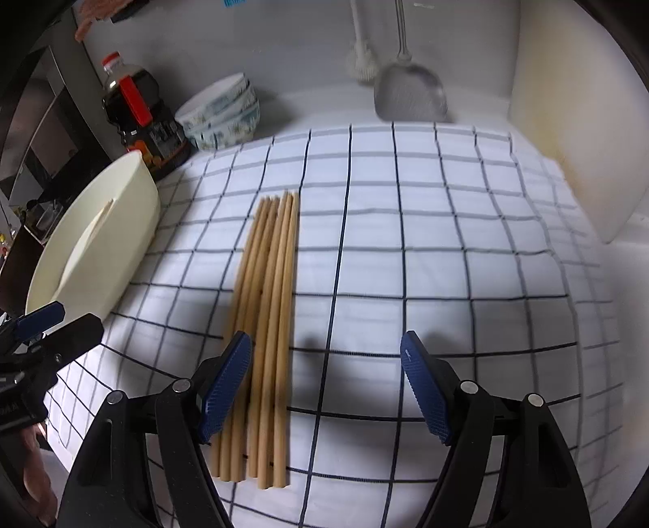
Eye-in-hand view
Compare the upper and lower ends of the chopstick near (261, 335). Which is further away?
upper

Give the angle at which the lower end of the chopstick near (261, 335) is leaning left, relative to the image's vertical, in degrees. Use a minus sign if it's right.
7

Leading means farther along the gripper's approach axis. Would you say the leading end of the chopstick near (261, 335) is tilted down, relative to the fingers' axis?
no

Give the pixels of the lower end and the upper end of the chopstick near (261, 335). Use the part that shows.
(252, 477) and (284, 192)

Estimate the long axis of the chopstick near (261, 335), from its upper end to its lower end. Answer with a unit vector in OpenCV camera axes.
(-0.02, 0.83, -0.56)

